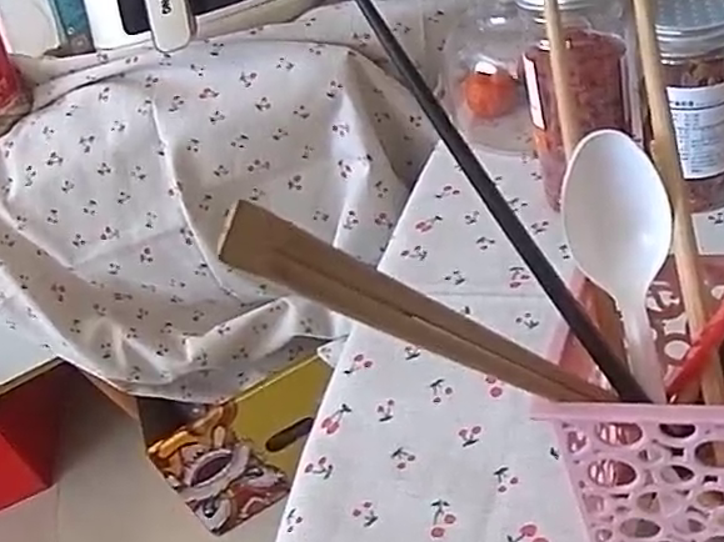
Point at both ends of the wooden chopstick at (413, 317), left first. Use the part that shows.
(225, 225) and (606, 404)

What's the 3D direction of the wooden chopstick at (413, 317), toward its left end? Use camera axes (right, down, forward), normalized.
[-0.71, -0.35, -0.61]

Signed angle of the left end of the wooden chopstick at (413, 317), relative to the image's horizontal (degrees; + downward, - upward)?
-25

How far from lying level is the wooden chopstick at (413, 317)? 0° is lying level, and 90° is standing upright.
56°.

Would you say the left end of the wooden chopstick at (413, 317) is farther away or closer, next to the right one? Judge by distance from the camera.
Closer.

